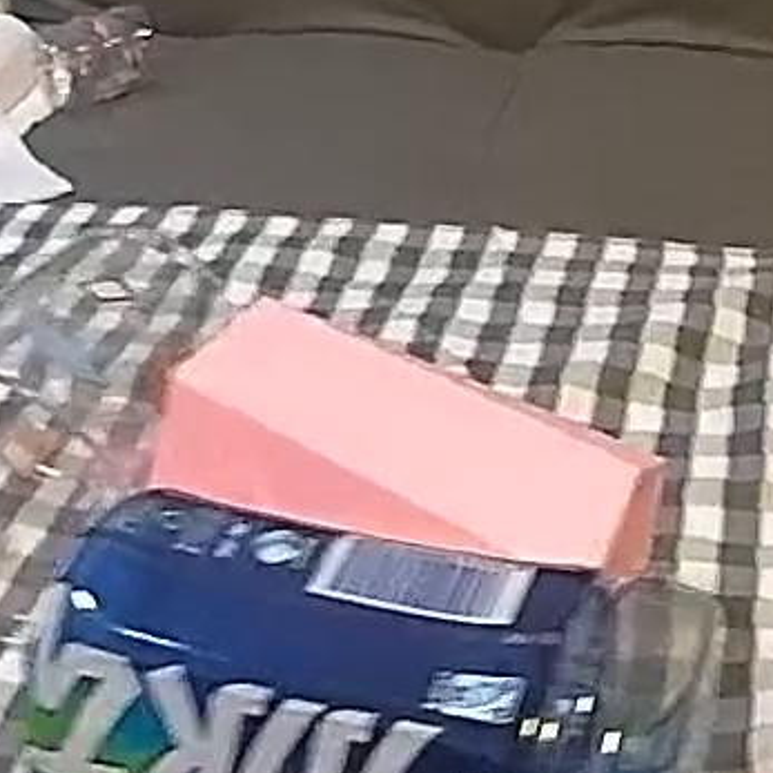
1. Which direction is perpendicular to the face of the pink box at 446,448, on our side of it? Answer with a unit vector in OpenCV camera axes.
(-0.03, -0.66, -0.75)
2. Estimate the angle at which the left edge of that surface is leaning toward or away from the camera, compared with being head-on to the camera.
0 deg
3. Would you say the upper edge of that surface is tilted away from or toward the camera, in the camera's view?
away
